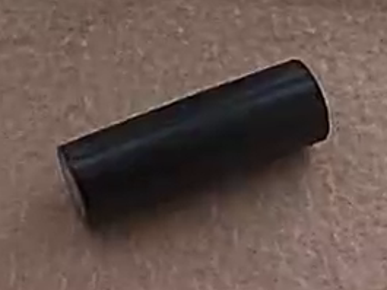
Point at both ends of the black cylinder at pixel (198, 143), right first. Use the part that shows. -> (324, 95) and (70, 193)
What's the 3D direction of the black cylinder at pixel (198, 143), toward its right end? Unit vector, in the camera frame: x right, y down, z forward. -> x=0.90, y=-0.35, z=0.25
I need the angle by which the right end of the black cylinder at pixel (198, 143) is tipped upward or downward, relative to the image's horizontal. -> 21 degrees up.
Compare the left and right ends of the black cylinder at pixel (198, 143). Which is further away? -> Right.
